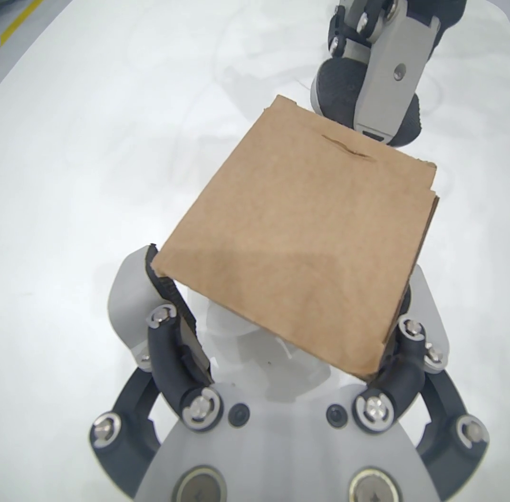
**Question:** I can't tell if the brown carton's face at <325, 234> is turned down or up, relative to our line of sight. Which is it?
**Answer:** Up.

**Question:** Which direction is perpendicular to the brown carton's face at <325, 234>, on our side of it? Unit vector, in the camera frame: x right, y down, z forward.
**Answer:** x=-0.08, y=-0.31, z=-0.95

